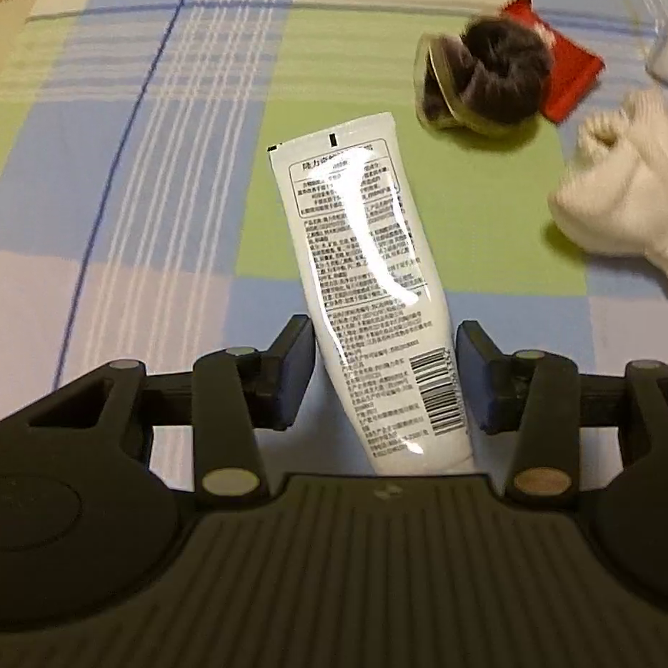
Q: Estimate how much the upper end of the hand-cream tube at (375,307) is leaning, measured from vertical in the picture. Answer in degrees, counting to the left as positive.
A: 17
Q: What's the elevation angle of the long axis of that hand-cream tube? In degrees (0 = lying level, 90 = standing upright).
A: 15 deg
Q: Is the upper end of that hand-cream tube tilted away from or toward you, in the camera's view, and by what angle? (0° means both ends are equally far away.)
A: Away by 2 deg
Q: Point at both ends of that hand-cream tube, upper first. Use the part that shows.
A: (323,128) and (429,484)
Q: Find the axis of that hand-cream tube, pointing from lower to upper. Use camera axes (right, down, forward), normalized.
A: x=-0.27, y=-0.96, z=0.01
